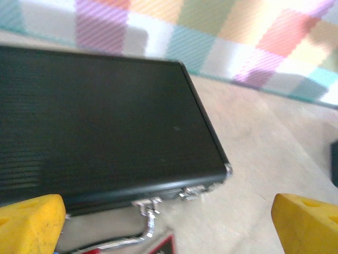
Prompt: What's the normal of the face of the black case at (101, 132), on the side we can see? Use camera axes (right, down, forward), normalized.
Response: (0.32, -0.57, -0.76)

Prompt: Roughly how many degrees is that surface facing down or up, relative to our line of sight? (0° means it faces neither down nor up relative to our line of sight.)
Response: up by 33°

